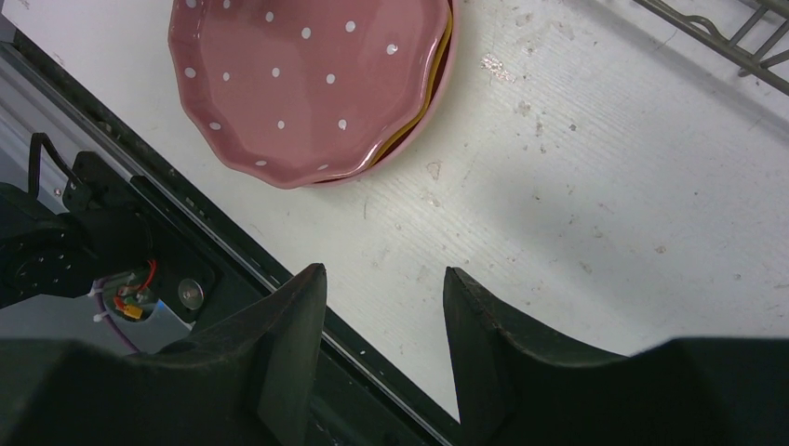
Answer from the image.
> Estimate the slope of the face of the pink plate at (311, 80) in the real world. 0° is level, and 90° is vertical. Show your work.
Normal (right, down, forward): x=-0.36, y=0.11, z=-0.93
Up: x=-0.33, y=0.16, z=-0.93
Result: 3°.
